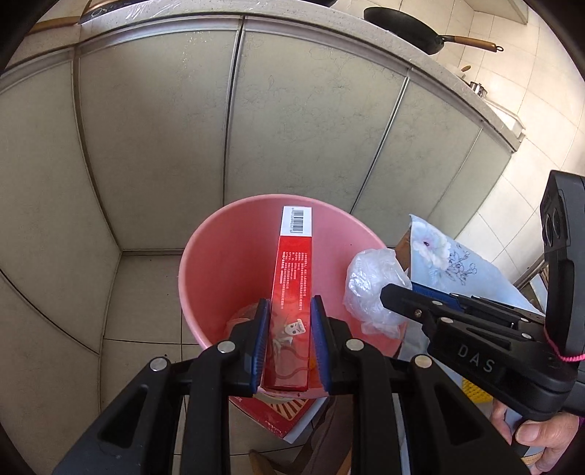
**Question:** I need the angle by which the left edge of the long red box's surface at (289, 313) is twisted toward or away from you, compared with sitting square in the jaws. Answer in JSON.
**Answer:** {"direction": "away", "degrees": 2}

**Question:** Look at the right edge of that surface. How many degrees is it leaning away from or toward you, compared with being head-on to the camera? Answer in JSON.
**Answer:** {"direction": "toward", "degrees": 2}

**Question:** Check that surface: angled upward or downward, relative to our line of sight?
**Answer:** Up

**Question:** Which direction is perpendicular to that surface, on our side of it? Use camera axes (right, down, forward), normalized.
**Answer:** x=-0.02, y=-0.68, z=-0.73

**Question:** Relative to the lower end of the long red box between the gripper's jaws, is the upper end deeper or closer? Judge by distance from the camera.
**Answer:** Deeper

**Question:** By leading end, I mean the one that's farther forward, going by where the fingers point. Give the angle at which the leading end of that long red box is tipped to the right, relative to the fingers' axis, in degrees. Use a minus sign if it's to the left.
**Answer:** 5

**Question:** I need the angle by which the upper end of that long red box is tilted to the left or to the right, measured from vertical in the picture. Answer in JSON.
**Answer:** {"direction": "right", "degrees": 4}

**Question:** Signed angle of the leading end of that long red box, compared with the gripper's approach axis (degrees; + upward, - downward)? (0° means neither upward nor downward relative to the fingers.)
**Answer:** 35

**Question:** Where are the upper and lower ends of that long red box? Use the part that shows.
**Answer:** (297, 206) and (284, 391)

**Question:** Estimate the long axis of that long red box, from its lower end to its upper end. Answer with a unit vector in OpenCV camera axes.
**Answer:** x=0.06, y=-0.73, z=0.68

